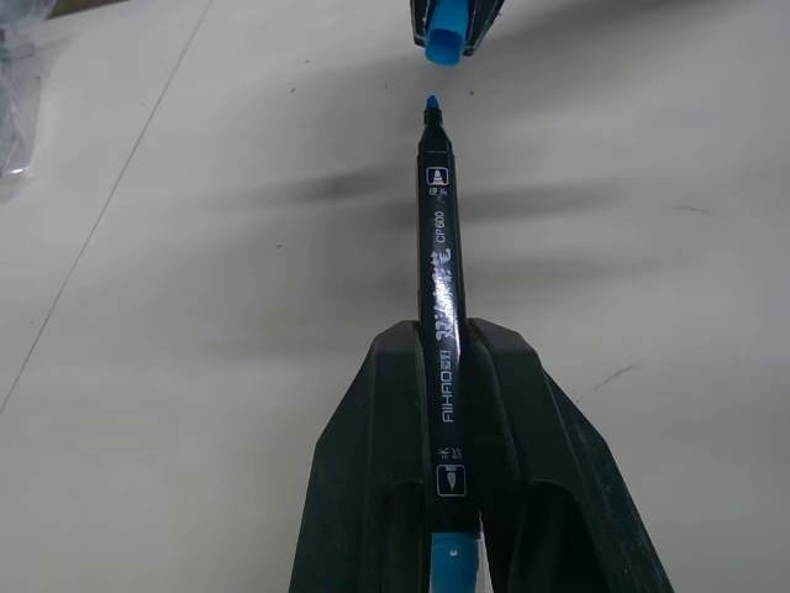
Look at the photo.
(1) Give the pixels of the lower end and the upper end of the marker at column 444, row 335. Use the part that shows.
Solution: column 453, row 592 and column 434, row 96
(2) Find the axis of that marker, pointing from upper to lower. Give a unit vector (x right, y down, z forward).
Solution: [-0.01, 0.88, -0.48]
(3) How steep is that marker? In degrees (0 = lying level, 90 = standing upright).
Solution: 3 degrees.
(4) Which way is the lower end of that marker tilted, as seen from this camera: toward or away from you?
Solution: Toward me.
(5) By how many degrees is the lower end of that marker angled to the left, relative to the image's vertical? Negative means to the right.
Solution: -2
